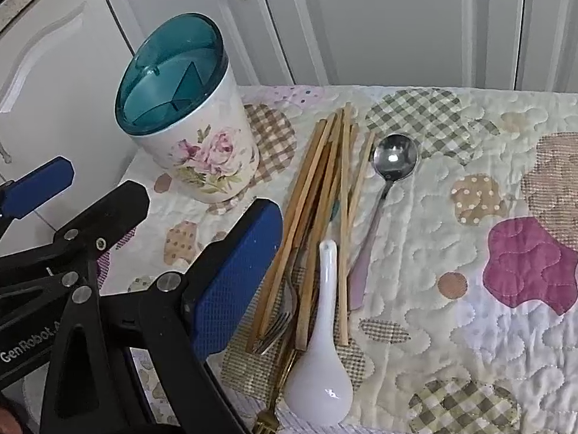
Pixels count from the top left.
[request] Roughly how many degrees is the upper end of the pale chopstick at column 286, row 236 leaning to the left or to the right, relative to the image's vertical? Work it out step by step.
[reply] Ends: upper column 326, row 119; lower column 253, row 353
Result: right by 17 deg
